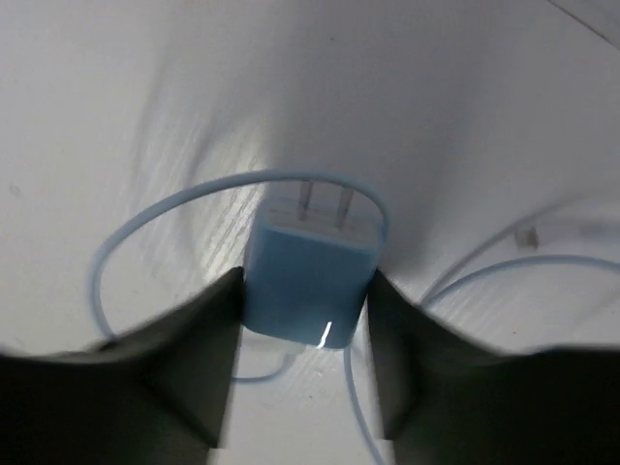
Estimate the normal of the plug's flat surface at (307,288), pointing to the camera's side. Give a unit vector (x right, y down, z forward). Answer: x=-0.05, y=0.40, z=-0.92
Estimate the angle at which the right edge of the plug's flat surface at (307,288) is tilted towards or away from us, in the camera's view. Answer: 4° towards us.
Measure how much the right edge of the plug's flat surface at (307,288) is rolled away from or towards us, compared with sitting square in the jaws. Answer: 1° towards us.
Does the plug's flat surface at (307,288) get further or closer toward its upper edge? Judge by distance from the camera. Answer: Closer.
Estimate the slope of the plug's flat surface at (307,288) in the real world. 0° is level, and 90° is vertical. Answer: 5°.
